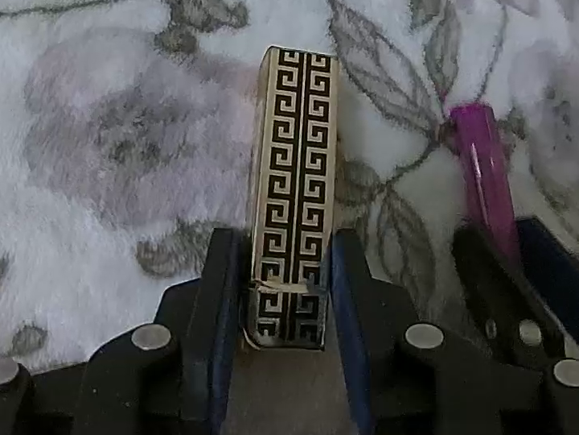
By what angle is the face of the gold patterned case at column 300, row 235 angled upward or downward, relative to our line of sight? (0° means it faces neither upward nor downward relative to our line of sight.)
upward by 10°
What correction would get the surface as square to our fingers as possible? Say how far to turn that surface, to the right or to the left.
turn it to the left by 13°
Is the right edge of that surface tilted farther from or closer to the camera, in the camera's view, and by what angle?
farther from the camera by 14°
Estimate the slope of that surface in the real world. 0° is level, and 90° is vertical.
11°
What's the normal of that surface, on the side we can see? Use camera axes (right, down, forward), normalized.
[0.22, -0.20, -0.96]
